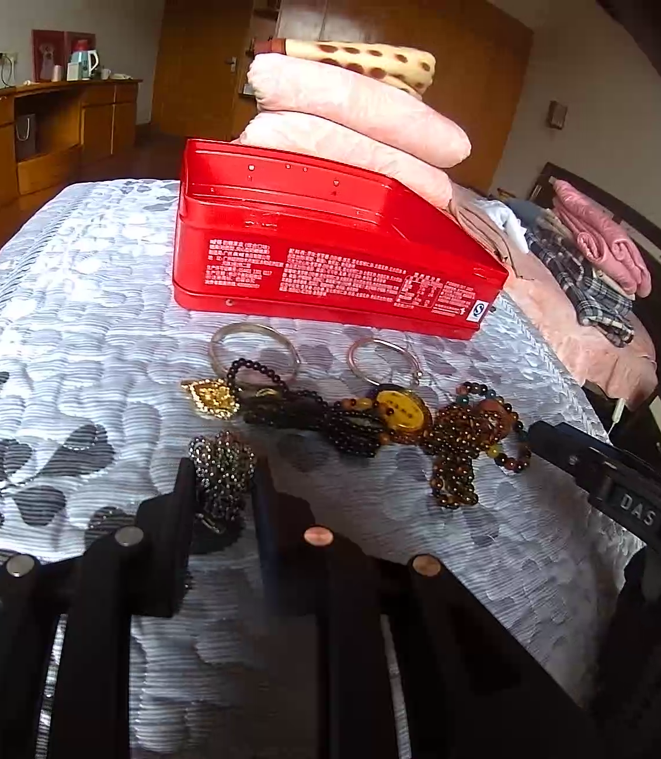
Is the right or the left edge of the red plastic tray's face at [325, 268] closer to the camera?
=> the left edge
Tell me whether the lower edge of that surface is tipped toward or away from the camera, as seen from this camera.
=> away from the camera
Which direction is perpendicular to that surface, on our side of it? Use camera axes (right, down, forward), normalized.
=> [0.26, 0.73, -0.63]
